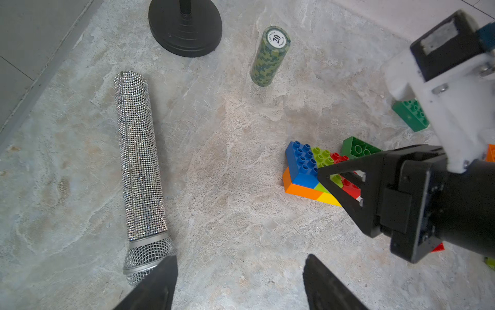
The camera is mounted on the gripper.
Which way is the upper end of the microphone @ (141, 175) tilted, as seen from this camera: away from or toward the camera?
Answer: Away.
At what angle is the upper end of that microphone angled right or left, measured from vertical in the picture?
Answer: Left by 6°.
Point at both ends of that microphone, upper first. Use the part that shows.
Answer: (131, 71) and (151, 281)
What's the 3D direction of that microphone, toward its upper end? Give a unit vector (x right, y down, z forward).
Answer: x=-0.26, y=-0.93, z=0.28
